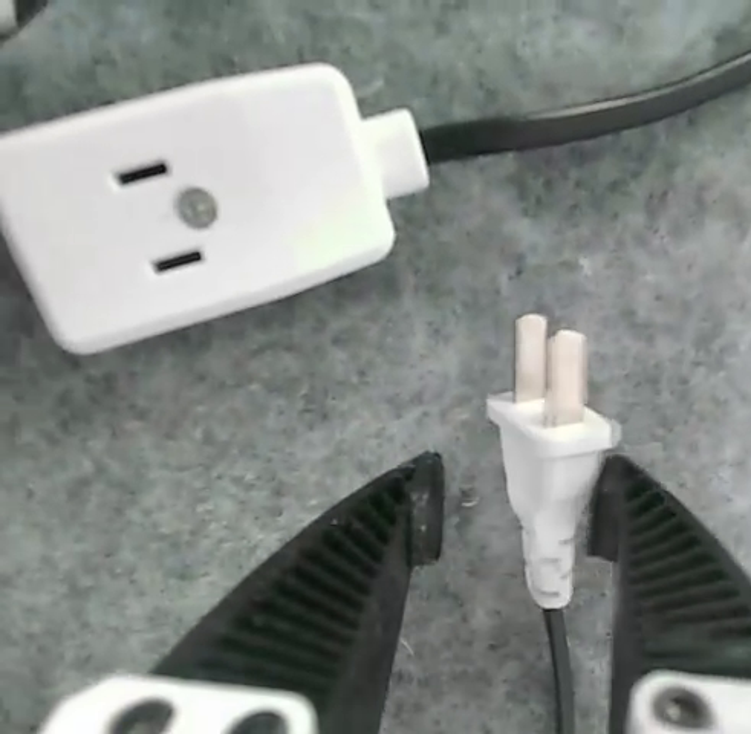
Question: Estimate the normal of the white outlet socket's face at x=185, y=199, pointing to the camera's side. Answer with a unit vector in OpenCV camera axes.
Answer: x=0.01, y=0.20, z=-0.98

